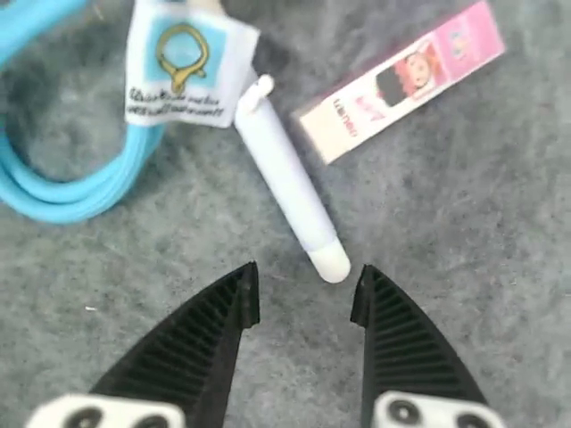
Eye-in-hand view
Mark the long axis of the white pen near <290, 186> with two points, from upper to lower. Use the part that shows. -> <239, 87> and <339, 282>
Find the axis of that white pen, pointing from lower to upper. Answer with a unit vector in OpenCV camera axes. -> x=-0.45, y=-0.85, z=-0.28
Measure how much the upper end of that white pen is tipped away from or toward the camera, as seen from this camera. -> 14 deg toward the camera
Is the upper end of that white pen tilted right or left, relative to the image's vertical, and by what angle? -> 27 deg left
